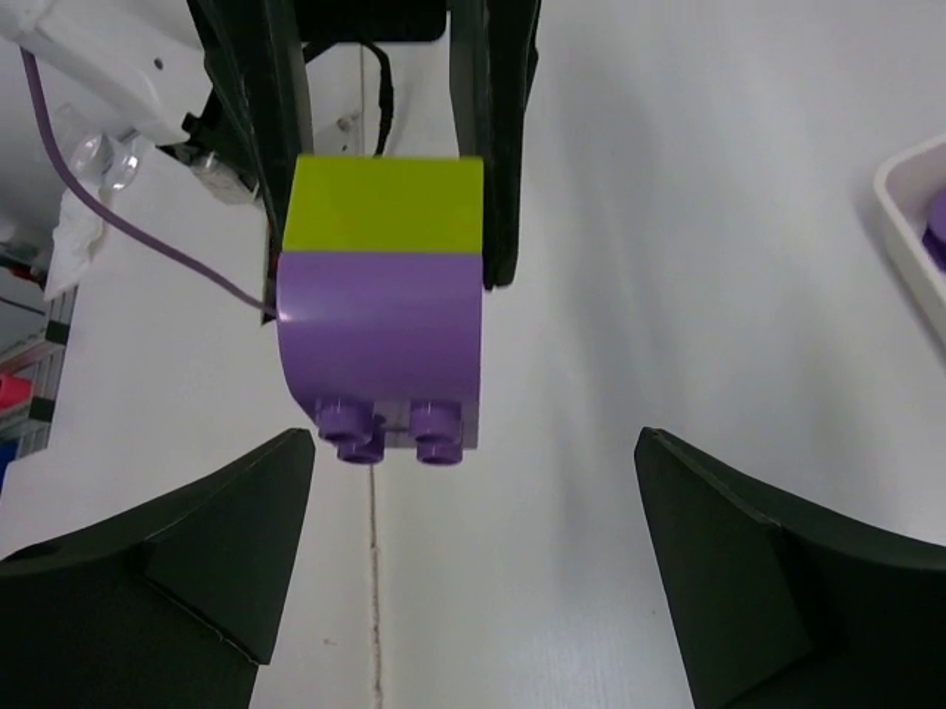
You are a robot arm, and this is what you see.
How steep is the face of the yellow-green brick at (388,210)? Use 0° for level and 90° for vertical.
30°

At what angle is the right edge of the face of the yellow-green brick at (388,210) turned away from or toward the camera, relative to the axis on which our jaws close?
away by 1°

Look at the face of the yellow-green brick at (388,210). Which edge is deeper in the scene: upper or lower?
upper

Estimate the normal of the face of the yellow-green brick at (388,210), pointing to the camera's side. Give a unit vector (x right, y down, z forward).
[0.00, -0.36, -0.93]

